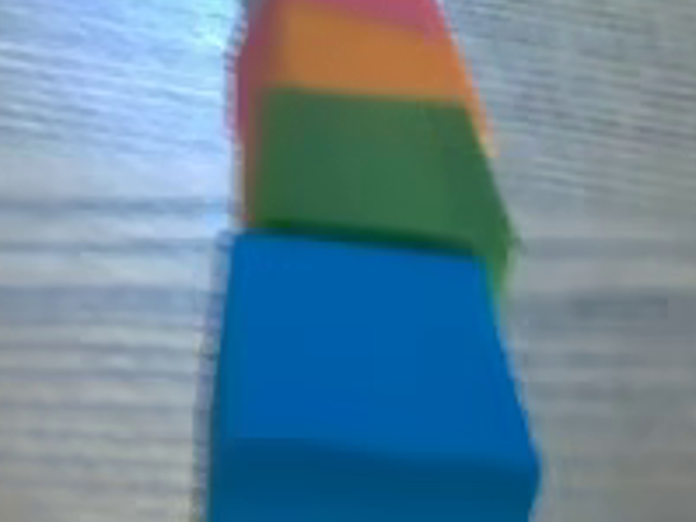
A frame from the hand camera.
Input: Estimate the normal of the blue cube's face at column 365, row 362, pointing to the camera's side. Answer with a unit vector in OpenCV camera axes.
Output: [0.14, -0.75, -0.65]
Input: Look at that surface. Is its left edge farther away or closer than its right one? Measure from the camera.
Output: Closer.
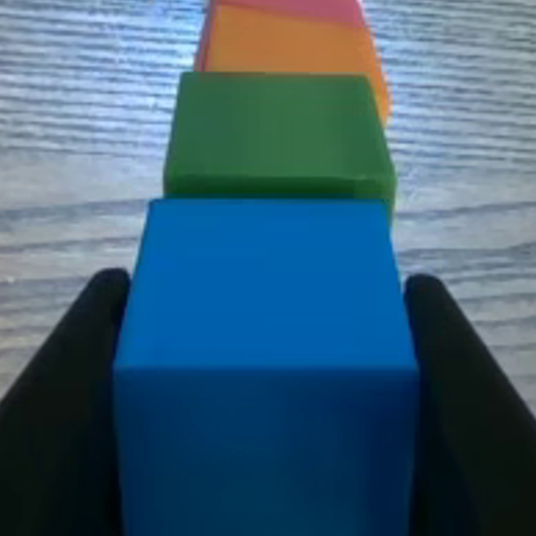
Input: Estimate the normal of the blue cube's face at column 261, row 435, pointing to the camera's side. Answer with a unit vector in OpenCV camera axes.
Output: [0.02, 0.50, -0.87]
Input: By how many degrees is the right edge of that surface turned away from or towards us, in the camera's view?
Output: 1° away.
